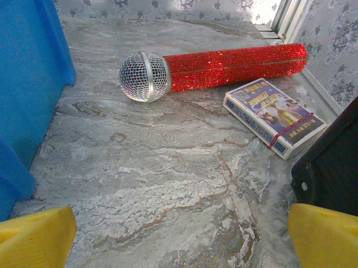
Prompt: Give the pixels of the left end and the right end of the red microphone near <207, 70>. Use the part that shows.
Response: <119, 82> and <307, 56>

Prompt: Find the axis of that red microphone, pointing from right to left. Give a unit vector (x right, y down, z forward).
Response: [-0.92, 0.22, -0.33]

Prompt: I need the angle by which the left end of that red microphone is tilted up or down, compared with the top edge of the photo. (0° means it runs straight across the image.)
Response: Down by 8°

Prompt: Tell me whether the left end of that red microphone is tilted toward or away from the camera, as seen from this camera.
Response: Toward the camera

